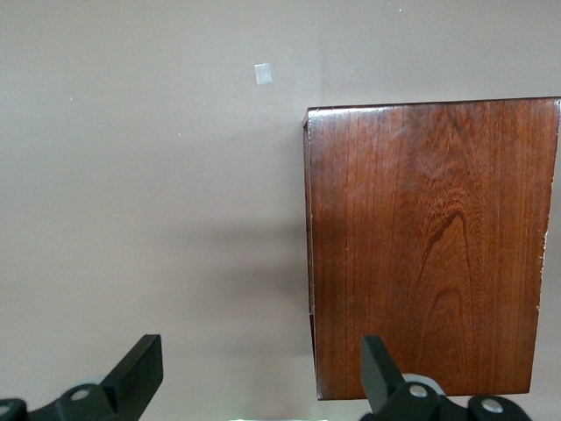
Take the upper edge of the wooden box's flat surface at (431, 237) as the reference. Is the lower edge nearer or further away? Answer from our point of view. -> Further away
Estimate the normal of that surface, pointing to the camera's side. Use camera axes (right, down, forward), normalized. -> [-0.02, 0.19, -0.98]
